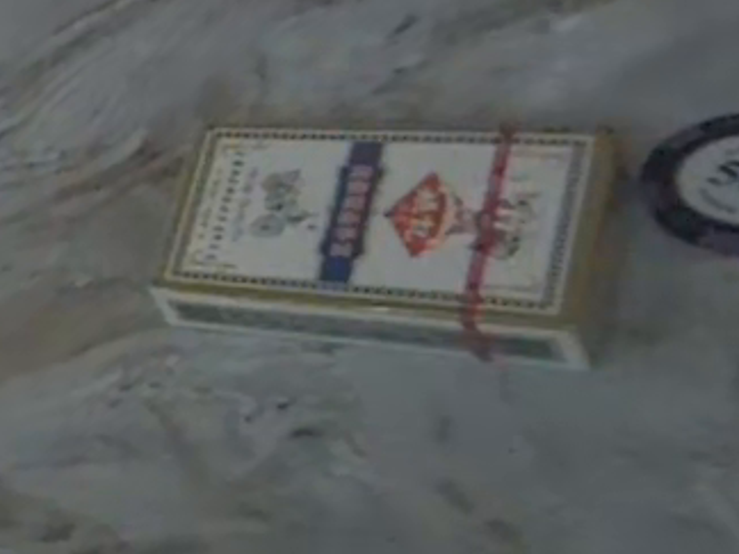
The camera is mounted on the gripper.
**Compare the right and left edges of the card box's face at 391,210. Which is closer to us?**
right

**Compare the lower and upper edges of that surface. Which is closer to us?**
lower

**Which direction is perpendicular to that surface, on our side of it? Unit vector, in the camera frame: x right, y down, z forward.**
x=-0.22, y=-0.55, z=-0.81

